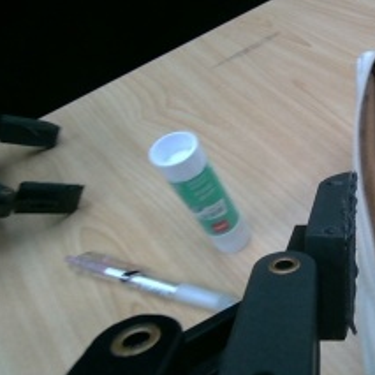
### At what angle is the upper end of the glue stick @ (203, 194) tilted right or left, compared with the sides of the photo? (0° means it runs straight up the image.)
34° left

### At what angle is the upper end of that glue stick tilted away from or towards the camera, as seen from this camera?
44° towards the camera

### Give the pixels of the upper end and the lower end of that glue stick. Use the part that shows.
(164, 136) and (239, 249)

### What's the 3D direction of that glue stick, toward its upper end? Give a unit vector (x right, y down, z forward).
x=-0.41, y=-0.64, z=-0.66

